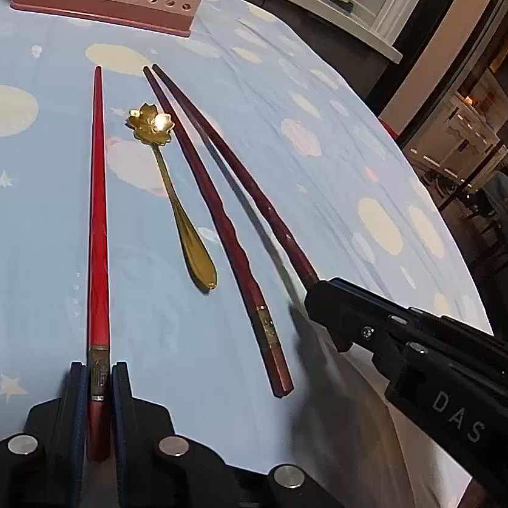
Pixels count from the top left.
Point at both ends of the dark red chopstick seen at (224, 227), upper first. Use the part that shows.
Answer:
(144, 67) and (284, 395)
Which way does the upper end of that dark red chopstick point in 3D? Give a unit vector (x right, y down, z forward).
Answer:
(-0.36, -0.83, 0.42)
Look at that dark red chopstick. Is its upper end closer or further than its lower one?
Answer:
further
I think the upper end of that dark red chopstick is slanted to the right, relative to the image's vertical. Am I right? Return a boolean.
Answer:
false
